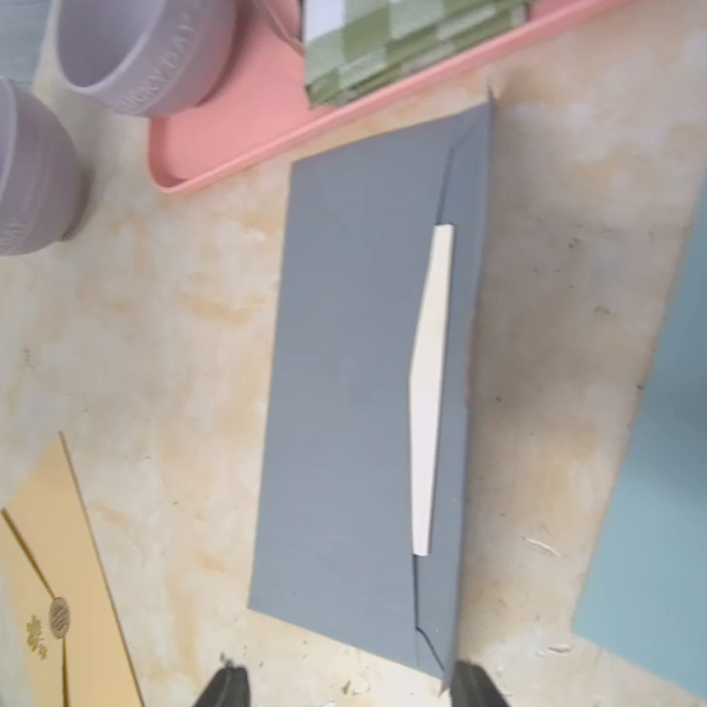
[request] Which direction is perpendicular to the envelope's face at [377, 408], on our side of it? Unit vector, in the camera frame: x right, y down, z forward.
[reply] (-0.54, -0.16, -0.82)
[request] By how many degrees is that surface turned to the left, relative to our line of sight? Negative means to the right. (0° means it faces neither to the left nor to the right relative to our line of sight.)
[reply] 30
